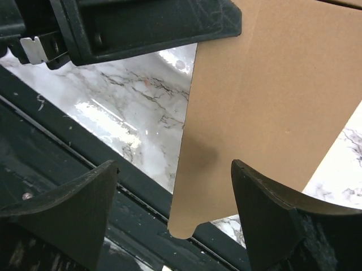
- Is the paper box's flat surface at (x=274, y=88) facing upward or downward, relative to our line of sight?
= Down
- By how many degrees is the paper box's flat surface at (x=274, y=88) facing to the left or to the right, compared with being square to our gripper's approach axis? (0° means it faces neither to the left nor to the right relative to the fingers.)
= 1 degree right
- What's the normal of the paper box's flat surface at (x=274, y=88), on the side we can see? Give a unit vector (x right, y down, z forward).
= (0.02, 0.56, -0.83)
